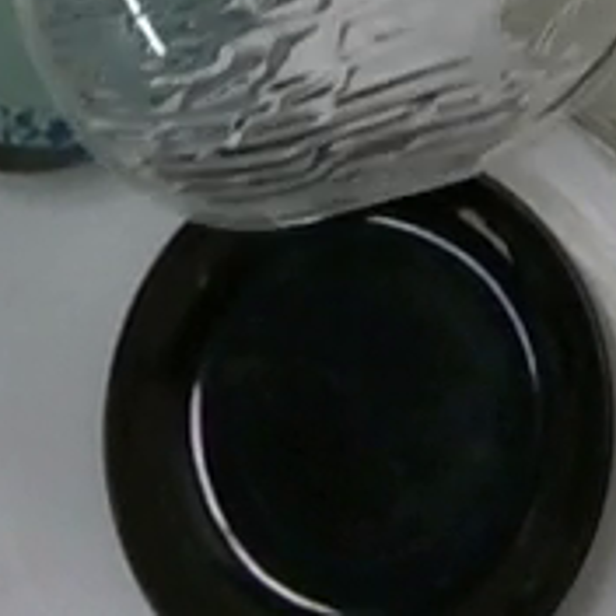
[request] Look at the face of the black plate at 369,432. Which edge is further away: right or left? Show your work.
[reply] Normal (right, down, forward): (-0.33, -0.15, -0.93)
Result: the left edge
